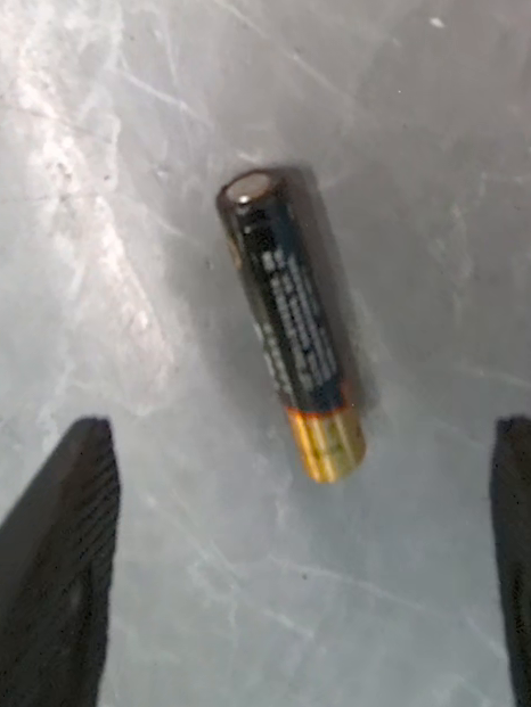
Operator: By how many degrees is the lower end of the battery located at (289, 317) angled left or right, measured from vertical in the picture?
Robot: right by 19 degrees
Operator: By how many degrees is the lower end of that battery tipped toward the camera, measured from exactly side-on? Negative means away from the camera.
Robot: -30
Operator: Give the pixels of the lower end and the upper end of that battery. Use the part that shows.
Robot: (343, 477) and (241, 174)
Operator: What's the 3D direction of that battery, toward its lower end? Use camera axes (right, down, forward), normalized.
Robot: [0.33, 0.80, 0.51]
